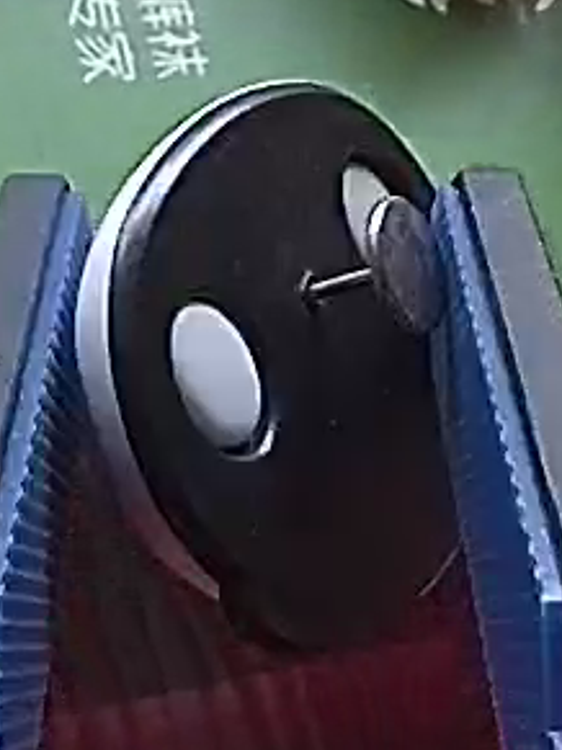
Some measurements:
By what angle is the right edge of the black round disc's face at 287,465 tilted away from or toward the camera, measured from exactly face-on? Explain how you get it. Normal (right, down, forward): (0.44, 0.07, -0.89)
Result: 27 degrees away from the camera
